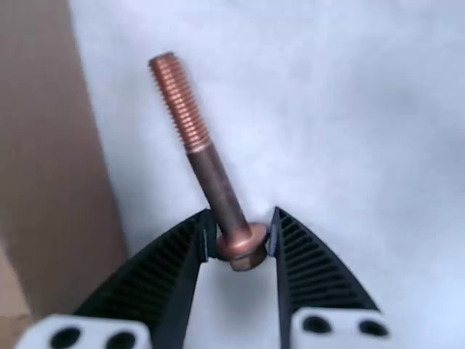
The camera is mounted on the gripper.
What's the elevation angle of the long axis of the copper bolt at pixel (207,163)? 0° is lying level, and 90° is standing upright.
8 deg

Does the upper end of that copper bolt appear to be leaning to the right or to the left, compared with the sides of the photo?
To the left

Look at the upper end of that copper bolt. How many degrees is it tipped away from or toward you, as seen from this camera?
Toward me by 11 deg

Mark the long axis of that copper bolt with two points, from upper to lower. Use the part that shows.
(160,54) and (252,268)

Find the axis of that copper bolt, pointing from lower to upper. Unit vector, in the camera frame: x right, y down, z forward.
(-0.37, -0.90, -0.23)

